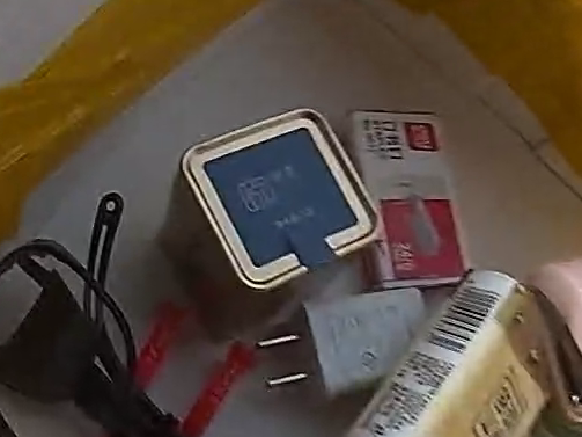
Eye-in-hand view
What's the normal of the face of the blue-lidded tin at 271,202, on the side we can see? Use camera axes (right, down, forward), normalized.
x=0.26, y=-0.39, z=-0.88
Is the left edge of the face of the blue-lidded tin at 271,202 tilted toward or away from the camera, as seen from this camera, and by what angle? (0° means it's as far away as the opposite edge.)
15° toward
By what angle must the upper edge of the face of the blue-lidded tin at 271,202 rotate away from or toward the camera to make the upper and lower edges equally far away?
Turn it 25° toward the camera
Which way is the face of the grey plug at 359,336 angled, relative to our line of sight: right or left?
Right
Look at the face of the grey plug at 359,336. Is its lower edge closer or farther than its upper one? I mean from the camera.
Closer
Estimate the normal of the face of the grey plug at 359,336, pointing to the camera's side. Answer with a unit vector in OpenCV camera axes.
x=0.31, y=-0.40, z=-0.86
